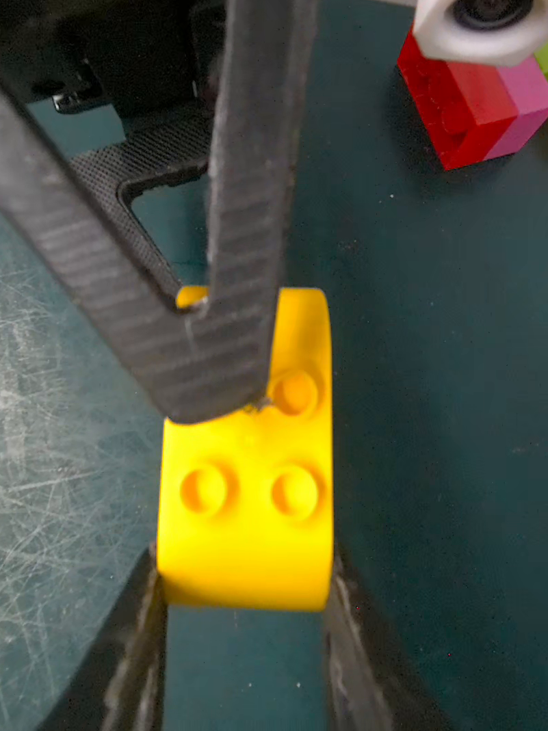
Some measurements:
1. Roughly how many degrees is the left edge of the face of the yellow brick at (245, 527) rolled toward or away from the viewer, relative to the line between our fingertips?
1 degree away from the viewer.
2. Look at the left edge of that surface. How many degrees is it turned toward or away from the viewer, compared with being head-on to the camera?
1 degree toward the viewer.
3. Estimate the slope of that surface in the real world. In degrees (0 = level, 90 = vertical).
5 degrees.
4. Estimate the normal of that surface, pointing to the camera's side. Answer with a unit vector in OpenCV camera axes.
x=0.07, y=-0.14, z=-0.99
